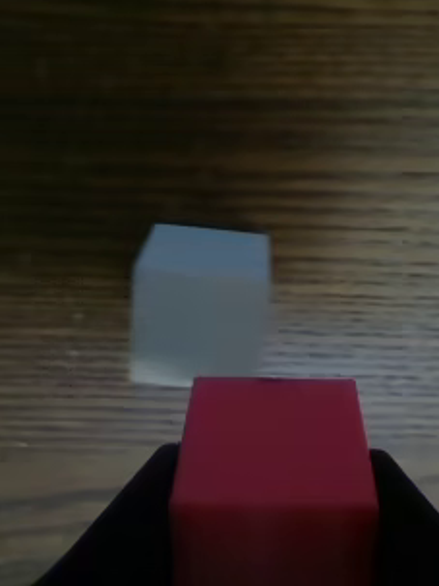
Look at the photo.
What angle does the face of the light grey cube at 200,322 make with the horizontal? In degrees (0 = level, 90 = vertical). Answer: 4 degrees
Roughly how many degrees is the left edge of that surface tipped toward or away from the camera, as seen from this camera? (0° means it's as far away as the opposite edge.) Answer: away by 5 degrees
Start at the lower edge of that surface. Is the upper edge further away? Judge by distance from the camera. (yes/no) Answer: no
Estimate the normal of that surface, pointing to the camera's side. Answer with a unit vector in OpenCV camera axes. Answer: x=-0.05, y=0.32, z=-0.94
